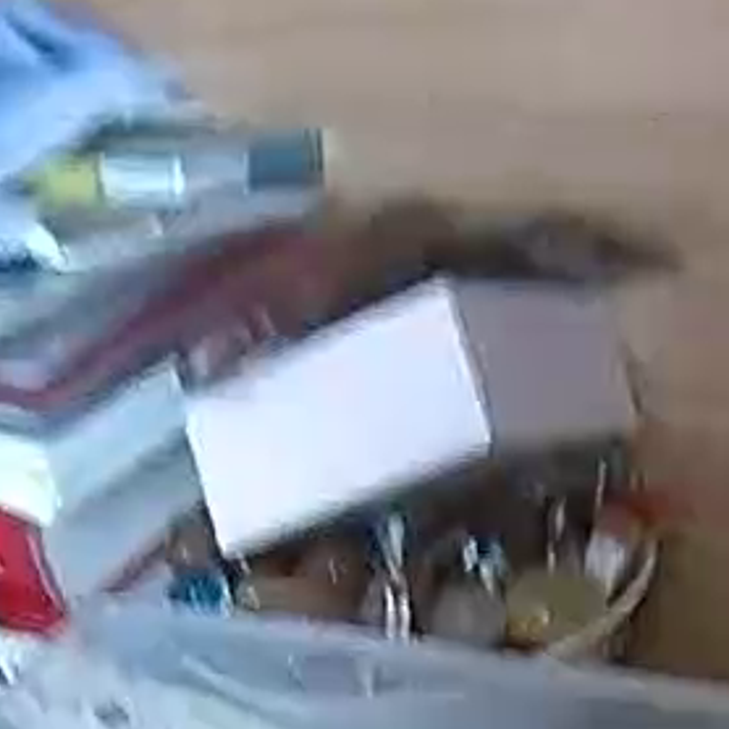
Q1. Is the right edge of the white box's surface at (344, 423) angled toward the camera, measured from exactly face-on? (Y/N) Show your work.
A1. Normal (right, down, forward): [-0.51, 0.12, -0.85]
Result: Y

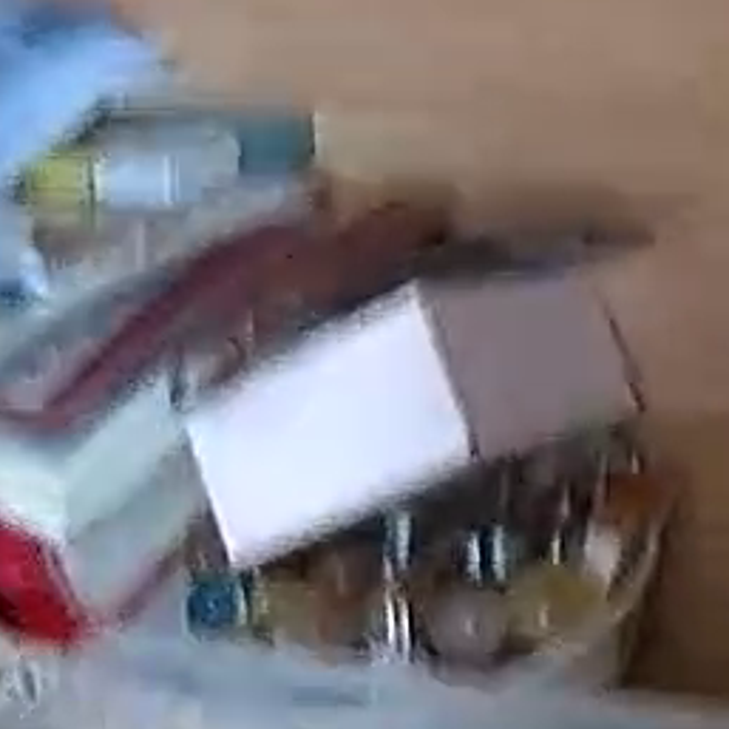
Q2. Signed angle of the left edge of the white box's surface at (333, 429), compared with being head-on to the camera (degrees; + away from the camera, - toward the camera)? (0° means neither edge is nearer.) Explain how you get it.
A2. Normal (right, down, forward): [-0.55, 0.24, -0.80]
Result: 35

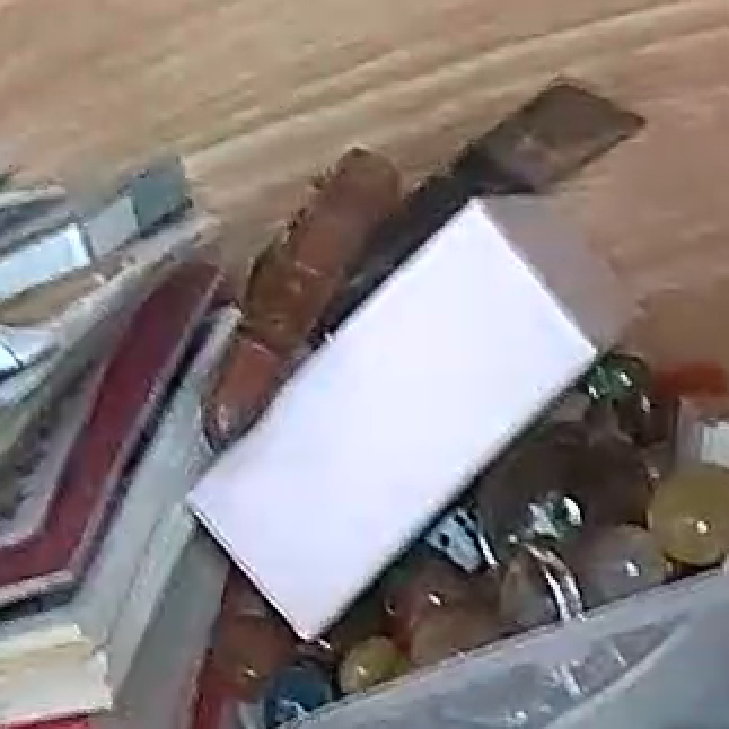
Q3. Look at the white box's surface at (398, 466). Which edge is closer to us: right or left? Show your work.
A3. Normal (right, down, forward): [-0.20, 0.20, -0.96]
Result: the right edge

